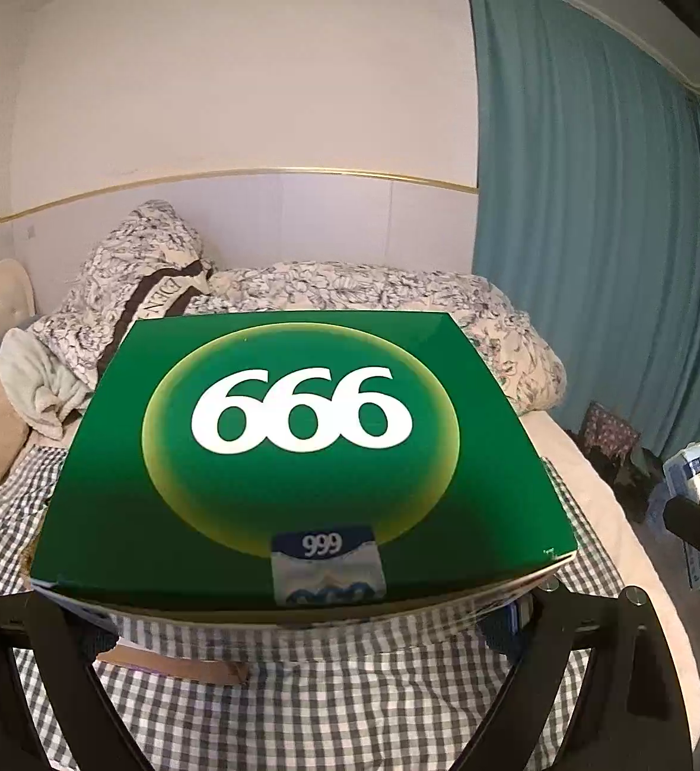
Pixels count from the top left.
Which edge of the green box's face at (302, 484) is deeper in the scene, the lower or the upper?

upper

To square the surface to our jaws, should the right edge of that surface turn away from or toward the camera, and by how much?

turn it away from the camera by 1 deg

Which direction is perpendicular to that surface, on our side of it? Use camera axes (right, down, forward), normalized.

[0.09, -0.73, -0.67]

